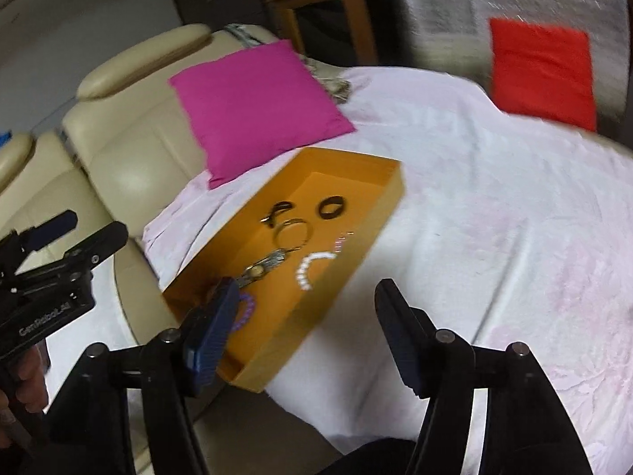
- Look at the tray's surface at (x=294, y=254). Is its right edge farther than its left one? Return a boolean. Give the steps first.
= Normal (right, down, forward): [-0.31, -0.63, -0.72]
Result: False
